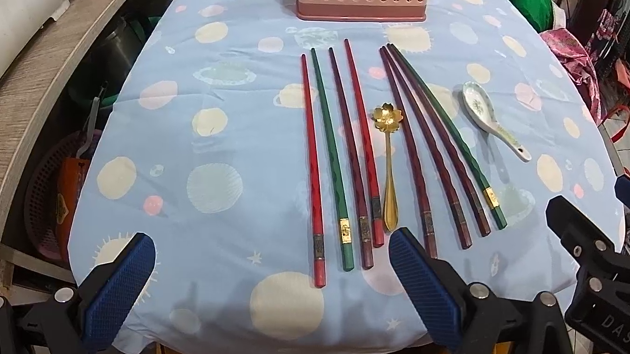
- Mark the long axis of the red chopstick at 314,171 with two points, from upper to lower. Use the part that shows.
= 303,54 and 320,287
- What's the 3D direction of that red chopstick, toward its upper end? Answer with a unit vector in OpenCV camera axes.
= (-0.07, -0.89, 0.44)
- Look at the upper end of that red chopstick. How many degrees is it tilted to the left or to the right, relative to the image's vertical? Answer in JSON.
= {"direction": "left", "degrees": 4}
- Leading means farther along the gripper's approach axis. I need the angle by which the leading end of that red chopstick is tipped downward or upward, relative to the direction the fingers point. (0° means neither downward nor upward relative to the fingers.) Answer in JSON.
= {"direction": "up", "degrees": 42}
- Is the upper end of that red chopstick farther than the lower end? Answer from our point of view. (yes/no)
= Yes.
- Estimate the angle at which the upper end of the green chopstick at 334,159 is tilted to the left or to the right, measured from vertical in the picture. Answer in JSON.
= {"direction": "left", "degrees": 10}
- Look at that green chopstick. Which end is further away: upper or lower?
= Upper.
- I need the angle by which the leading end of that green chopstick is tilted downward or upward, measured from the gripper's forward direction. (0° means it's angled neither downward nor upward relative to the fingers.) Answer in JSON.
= {"direction": "up", "degrees": 41}
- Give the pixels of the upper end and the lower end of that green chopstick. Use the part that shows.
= 312,48 and 349,271
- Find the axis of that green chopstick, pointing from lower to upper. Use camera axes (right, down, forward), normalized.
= (-0.11, -0.88, 0.46)
